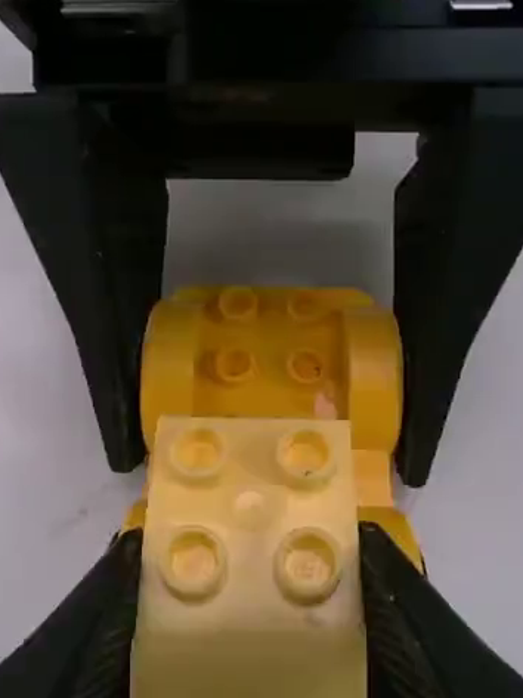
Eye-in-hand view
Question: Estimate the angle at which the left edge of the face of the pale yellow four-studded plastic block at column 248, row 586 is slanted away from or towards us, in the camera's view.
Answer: 2° away

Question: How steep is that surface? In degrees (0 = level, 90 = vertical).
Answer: 3°

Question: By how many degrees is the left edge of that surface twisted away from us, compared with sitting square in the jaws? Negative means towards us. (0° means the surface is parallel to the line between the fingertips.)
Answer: 2

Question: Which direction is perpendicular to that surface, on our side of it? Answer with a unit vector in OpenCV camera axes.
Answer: x=-0.02, y=-0.50, z=-0.87

